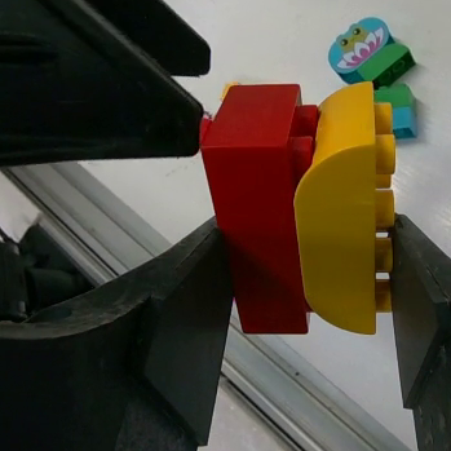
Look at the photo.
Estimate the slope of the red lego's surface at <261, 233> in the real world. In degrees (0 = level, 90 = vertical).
48°

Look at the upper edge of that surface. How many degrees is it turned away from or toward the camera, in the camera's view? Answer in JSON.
{"direction": "toward", "degrees": 42}

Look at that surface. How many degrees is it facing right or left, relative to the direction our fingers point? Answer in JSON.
{"direction": "left", "degrees": 8}

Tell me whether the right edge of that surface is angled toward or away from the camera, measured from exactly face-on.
Toward

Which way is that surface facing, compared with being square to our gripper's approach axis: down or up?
Up

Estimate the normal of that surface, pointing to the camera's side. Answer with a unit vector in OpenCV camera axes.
(-0.30, 0.64, -0.71)

